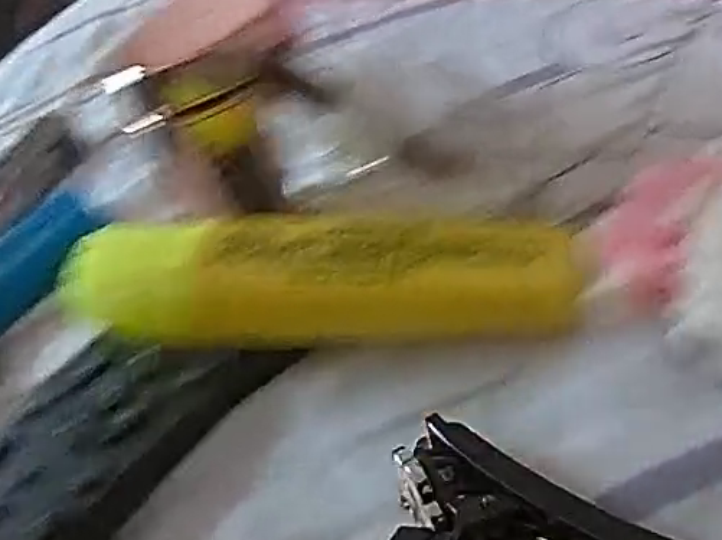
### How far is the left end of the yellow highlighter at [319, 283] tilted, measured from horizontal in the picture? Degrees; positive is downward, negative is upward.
1

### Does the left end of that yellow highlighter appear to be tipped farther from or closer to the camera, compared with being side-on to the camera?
Farther.

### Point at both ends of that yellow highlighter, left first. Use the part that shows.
[58, 287] and [585, 281]

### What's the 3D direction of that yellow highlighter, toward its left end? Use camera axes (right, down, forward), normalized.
[-0.97, 0.01, 0.23]

